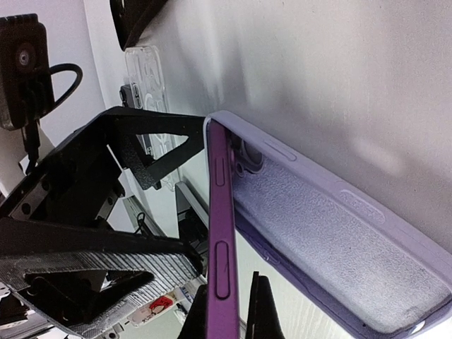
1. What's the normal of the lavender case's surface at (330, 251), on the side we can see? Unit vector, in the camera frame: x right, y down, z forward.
x=-0.79, y=0.37, z=-0.49
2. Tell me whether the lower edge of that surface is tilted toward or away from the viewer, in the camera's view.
Away.
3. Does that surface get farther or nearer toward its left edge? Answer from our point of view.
Farther.
